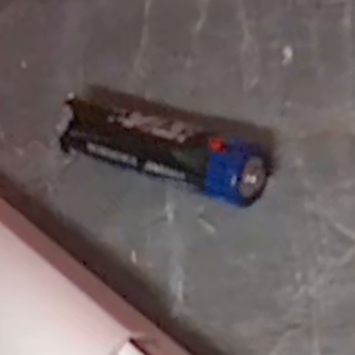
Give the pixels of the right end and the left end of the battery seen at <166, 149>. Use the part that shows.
<267, 179> and <63, 118>
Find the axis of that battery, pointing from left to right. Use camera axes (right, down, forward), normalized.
(0.80, 0.23, -0.55)
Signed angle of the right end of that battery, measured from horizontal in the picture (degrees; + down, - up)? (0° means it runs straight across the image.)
17
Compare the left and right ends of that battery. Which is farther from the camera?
left
